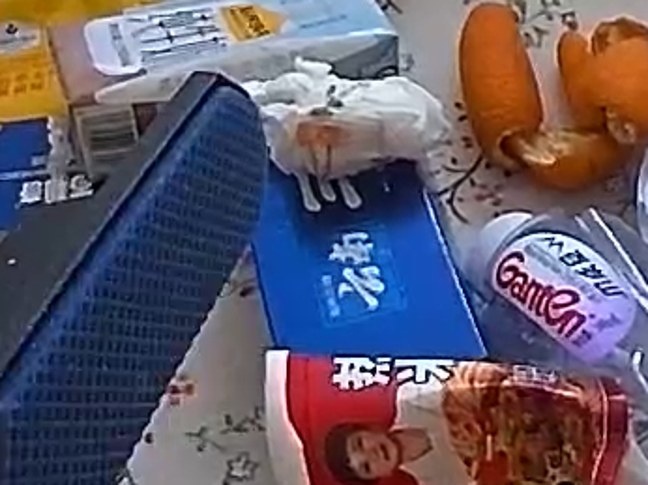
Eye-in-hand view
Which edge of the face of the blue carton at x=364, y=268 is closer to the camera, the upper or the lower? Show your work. Normal (right, down, forward): [-0.17, -0.59, -0.79]
Result: The lower edge
